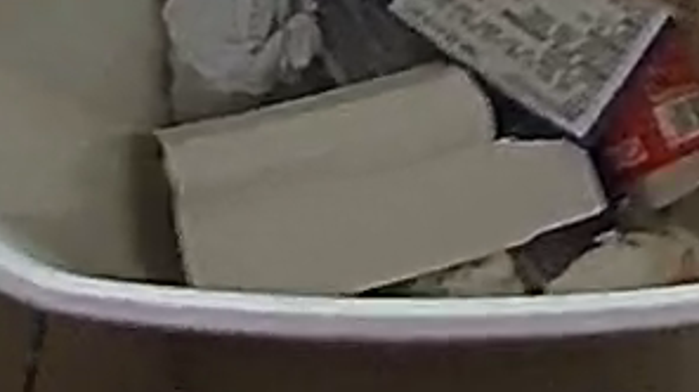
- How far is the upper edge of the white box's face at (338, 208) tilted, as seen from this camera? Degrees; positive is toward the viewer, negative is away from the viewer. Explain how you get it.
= Normal (right, down, forward): (0.26, -0.05, -0.96)
Result: -3
